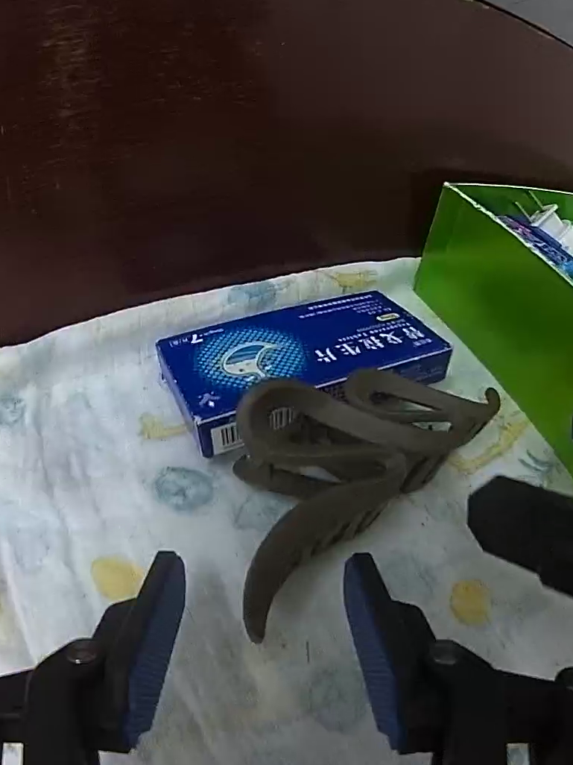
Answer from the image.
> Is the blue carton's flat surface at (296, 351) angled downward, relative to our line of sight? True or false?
false
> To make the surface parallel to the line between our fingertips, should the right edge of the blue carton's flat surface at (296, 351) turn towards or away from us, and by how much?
turn it 1° towards us
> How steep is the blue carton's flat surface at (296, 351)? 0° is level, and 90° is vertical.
5°
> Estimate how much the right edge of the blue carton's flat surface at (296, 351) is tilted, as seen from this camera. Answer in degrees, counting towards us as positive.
-6
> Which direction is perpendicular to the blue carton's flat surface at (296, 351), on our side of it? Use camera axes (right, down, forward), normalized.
[0.05, -0.72, -0.69]
